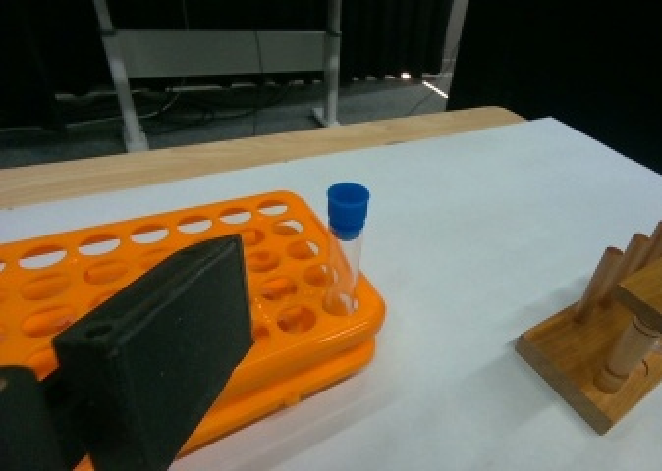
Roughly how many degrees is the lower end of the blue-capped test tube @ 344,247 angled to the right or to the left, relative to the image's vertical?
to the left by 3°
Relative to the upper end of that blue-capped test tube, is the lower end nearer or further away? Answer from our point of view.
further away
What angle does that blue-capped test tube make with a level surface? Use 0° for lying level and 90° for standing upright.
85°
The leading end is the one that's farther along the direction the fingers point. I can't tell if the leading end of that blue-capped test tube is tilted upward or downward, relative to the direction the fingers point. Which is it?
downward
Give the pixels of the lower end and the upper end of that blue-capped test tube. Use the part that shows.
341,313 and 348,182
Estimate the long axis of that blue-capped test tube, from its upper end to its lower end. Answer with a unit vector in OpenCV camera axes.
x=-0.02, y=0.73, z=0.69
